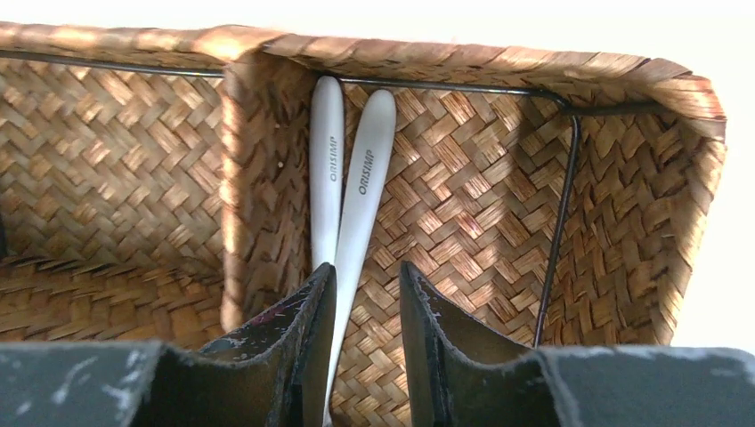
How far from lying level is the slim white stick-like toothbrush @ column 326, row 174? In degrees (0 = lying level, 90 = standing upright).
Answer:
2°
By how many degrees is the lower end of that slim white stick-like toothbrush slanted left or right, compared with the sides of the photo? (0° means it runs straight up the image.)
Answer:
left by 2°
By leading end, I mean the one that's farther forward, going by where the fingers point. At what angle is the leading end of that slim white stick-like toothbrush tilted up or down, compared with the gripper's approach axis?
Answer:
up by 53°
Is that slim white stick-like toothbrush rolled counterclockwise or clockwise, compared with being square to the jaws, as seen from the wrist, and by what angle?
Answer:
clockwise by 3°
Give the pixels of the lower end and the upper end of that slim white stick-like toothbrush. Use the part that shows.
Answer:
column 323, row 268 and column 329, row 76
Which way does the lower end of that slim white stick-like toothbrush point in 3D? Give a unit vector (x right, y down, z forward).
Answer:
(-0.05, 0.98, 0.21)
